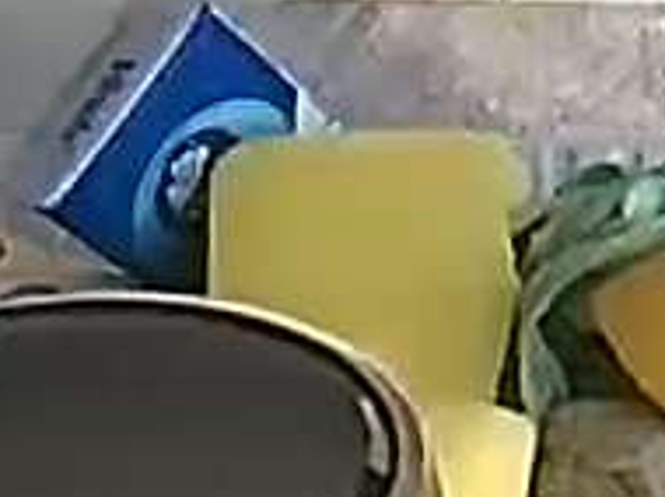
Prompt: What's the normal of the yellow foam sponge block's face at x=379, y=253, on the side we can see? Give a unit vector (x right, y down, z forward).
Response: [0.00, -0.46, -0.89]

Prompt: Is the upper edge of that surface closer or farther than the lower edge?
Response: farther

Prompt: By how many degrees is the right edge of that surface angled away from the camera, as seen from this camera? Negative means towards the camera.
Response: 1

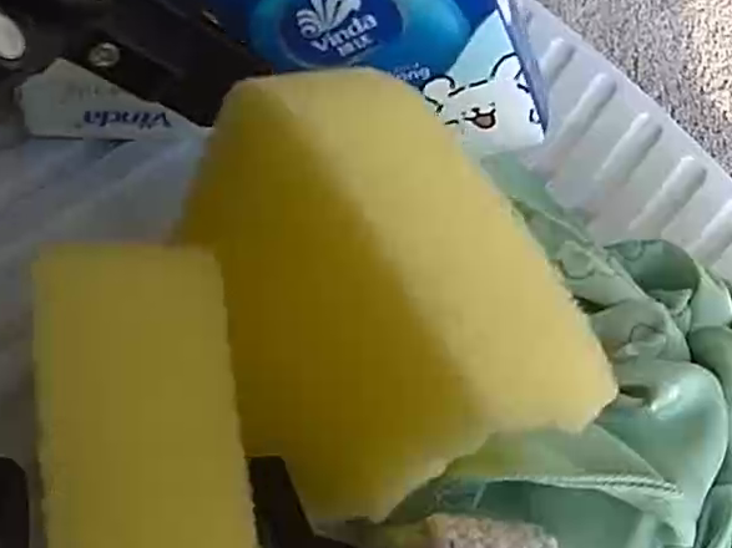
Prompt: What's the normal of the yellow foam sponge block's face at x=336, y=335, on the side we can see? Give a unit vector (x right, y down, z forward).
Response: [-0.55, 0.15, -0.82]

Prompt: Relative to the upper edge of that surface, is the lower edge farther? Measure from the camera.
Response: yep

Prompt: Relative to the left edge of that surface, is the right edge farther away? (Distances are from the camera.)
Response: nope

